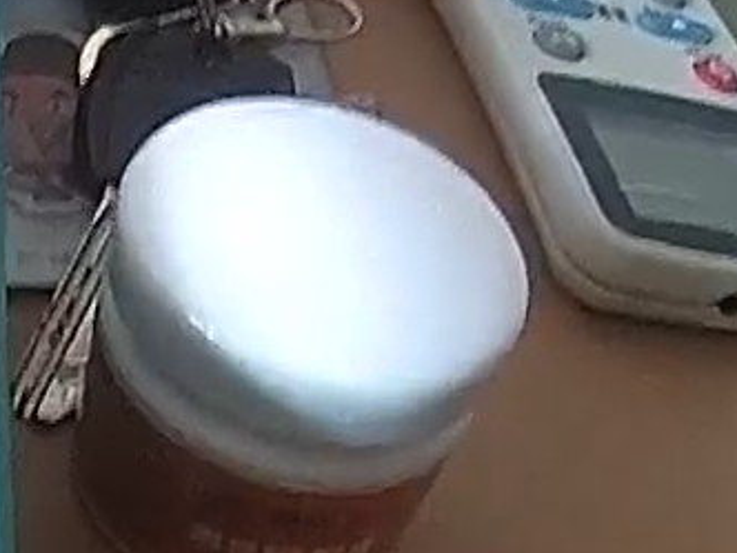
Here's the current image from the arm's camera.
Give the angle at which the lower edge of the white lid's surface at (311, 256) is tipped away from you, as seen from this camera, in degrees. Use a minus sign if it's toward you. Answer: -42
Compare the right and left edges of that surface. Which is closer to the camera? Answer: The left edge
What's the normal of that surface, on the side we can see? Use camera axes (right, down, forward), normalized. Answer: [0.33, -0.63, -0.71]
